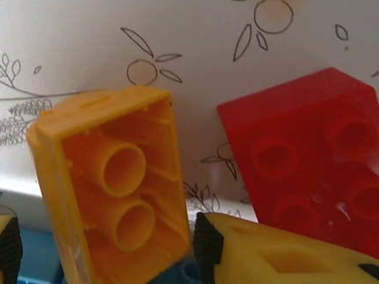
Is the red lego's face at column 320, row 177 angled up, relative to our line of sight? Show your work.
Normal (right, down, forward): (-0.04, 0.41, -0.91)
Result: No

